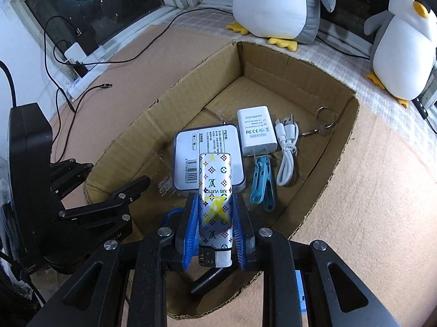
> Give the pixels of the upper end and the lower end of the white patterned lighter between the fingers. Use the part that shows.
(215, 153) and (214, 267)
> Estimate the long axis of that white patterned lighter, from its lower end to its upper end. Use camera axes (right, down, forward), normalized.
[0.01, -0.98, 0.19]
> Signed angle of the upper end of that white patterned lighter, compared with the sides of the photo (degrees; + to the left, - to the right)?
-1
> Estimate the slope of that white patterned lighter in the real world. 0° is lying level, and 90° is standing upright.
10 degrees.
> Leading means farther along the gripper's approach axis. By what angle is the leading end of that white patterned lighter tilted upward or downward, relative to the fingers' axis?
Up by 61 degrees.
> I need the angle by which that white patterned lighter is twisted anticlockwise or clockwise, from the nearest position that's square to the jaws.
Clockwise by 1 degree.
